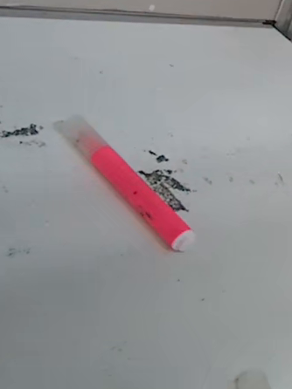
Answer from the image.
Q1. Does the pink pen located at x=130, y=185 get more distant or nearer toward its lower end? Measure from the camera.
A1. Nearer.

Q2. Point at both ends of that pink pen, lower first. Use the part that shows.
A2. x=188, y=246 and x=66, y=118

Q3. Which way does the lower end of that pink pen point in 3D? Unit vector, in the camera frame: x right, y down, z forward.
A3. x=0.49, y=0.60, z=-0.63

